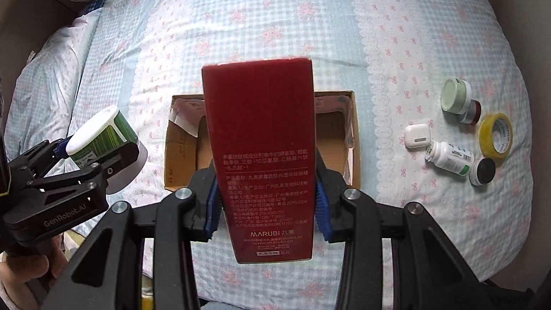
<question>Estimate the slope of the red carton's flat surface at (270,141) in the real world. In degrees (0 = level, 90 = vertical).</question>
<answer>28 degrees</answer>
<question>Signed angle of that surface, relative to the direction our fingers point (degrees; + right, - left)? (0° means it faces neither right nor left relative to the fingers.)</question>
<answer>-1</answer>
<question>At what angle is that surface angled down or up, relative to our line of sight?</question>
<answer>21 degrees down</answer>
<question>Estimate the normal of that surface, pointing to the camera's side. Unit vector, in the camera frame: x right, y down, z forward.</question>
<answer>[0.02, 0.41, -0.91]</answer>
